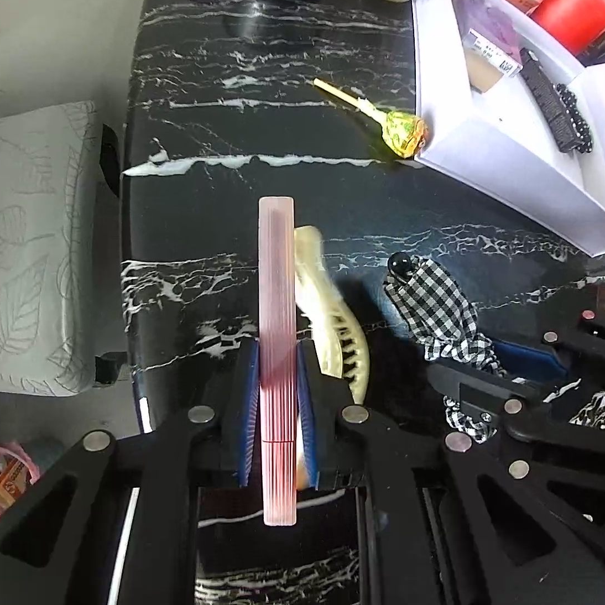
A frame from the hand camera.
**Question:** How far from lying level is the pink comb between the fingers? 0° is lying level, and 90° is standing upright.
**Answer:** 2°

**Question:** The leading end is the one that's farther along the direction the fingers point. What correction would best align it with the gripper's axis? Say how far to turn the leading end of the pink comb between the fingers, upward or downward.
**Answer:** turn it 64° down

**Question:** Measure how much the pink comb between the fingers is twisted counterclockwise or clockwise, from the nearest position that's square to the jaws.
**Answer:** 1° CCW

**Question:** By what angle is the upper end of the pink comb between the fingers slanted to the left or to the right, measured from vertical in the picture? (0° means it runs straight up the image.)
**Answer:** 0°

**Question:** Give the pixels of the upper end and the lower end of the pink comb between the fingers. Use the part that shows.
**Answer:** 276,197 and 278,525

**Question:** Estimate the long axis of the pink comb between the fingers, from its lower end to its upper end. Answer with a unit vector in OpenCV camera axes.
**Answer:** (-0.02, -1.00, 0.06)

